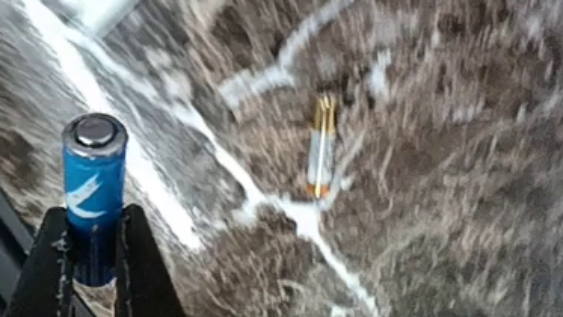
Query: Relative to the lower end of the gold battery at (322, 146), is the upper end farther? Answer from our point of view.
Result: No.
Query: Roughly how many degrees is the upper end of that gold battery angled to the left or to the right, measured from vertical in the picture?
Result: To the right by 5°.
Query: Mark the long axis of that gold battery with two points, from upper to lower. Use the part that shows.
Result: (325, 94) and (317, 198)
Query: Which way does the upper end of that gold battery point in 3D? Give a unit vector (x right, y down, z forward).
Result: [0.06, -0.97, -0.25]
